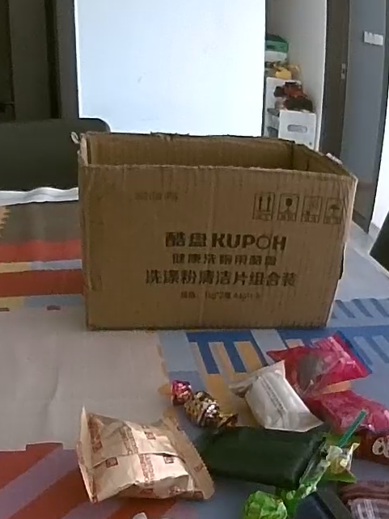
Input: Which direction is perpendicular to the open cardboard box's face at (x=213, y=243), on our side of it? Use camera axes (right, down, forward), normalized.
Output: [0.15, 0.43, -0.89]
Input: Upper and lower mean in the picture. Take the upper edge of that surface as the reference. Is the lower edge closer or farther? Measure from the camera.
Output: Farther
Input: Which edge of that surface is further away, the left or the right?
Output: The right edge
